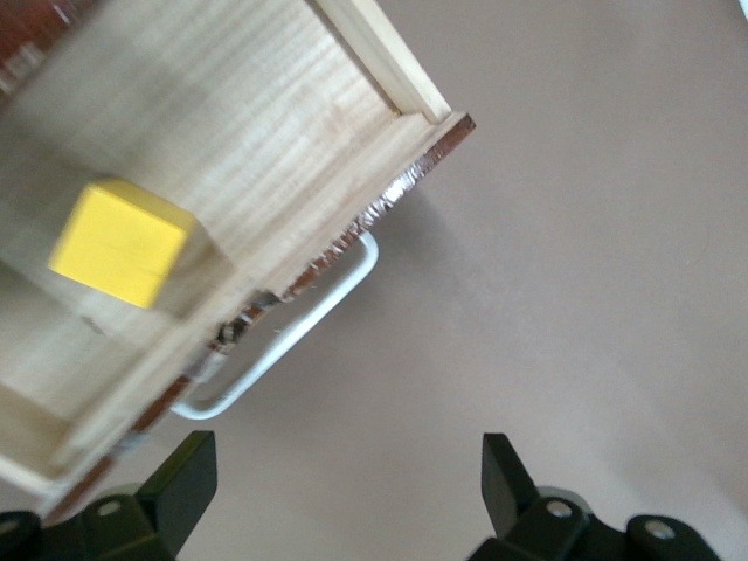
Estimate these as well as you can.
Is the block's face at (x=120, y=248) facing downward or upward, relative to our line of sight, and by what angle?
10° down
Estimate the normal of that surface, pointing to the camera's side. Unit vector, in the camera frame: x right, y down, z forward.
x=0.22, y=0.23, z=-0.95
